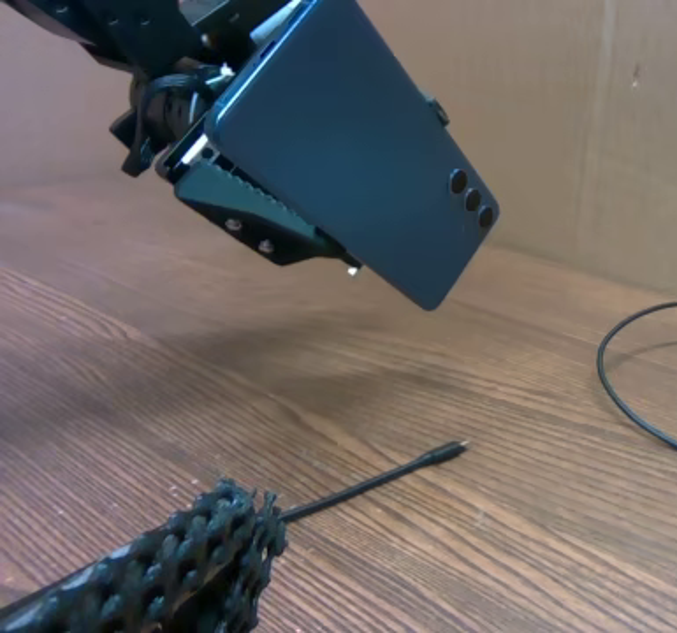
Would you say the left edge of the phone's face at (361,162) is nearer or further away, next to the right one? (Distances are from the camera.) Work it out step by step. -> Normal (right, down, forward): x=0.55, y=0.40, z=-0.73
Result: Nearer.
